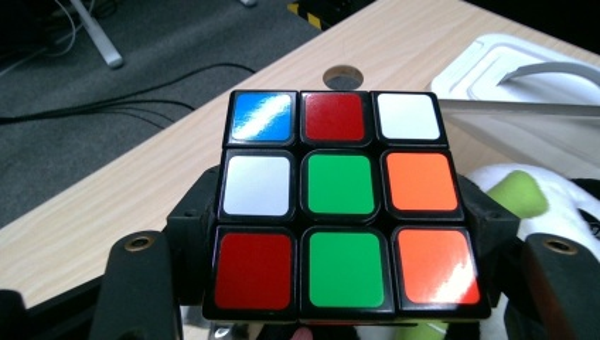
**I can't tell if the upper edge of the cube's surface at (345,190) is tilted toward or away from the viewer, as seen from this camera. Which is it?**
away

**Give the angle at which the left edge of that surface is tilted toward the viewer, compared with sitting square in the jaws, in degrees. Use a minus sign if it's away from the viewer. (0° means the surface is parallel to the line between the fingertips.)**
0

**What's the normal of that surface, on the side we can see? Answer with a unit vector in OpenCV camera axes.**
(0.00, -0.46, -0.89)

